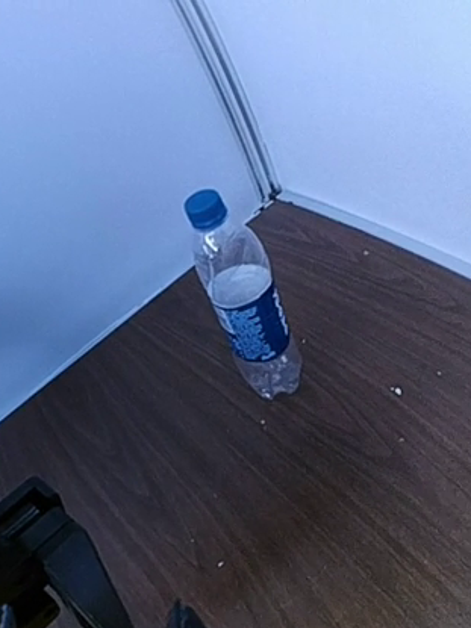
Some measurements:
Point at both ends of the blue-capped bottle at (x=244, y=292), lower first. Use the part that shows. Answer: (x=283, y=395) and (x=200, y=190)
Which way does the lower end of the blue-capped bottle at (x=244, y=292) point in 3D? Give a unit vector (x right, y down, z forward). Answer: [0.31, 0.72, 0.62]
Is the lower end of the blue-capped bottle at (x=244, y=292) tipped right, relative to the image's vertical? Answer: Yes.
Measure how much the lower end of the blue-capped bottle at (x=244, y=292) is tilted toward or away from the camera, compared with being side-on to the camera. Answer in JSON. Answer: {"direction": "away", "degrees": 38}
